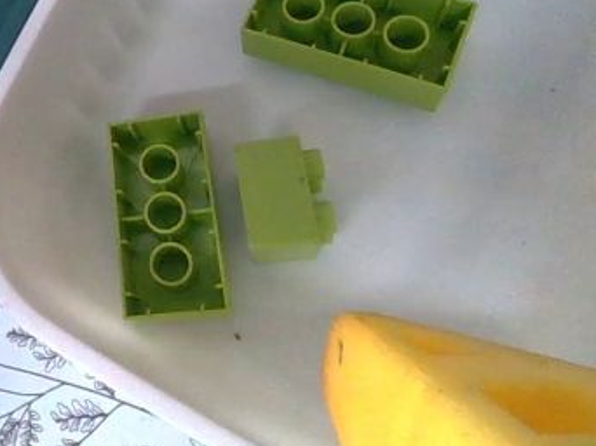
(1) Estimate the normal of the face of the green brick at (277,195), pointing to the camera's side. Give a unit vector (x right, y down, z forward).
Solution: [0.08, -0.26, -0.96]
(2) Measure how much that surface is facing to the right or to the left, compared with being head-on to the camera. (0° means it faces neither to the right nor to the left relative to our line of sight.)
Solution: 3° to the right.
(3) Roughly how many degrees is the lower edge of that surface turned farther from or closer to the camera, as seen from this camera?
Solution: 17° closer to the camera.
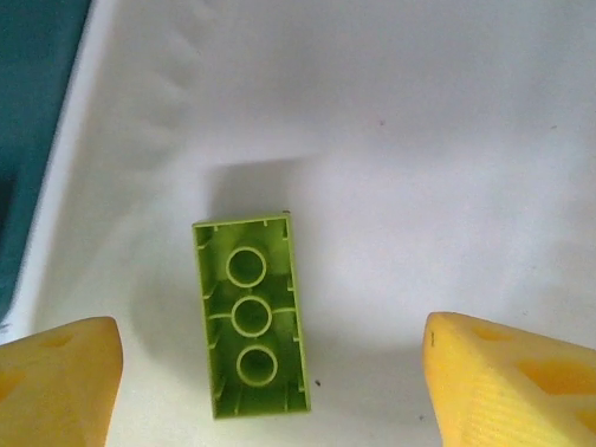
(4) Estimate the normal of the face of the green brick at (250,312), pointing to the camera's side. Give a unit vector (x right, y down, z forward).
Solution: [0.02, 0.12, -0.99]
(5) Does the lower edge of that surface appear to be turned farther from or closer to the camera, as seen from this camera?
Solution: Farther from the camera.
